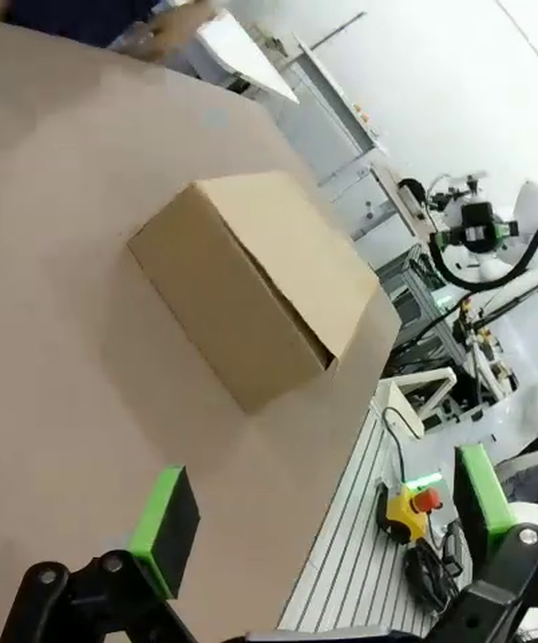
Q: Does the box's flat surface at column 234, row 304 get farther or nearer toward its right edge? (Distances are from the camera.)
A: nearer
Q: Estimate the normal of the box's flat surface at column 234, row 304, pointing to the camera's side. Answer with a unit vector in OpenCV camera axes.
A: (-0.34, 0.27, -0.90)
